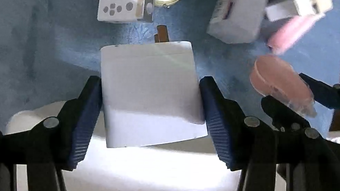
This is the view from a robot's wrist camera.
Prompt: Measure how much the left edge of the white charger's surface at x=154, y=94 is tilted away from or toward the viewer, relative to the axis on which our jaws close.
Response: 3° toward

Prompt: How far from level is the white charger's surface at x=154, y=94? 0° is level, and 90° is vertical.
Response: 18°

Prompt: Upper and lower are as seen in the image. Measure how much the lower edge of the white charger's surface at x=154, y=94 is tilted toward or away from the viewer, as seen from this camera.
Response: 6° toward

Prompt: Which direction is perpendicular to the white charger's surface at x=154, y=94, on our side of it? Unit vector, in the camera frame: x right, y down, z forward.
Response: x=0.15, y=-0.09, z=-0.98

